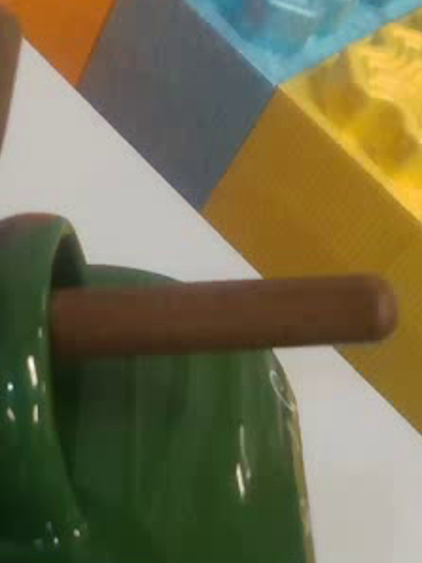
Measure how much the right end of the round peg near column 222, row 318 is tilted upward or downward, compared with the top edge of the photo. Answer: 4° up
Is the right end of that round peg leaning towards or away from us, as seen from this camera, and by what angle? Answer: 3° towards
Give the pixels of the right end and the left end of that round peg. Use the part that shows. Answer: column 396, row 307 and column 52, row 328
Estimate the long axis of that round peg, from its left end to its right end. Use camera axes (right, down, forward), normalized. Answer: (1.00, -0.06, -0.06)
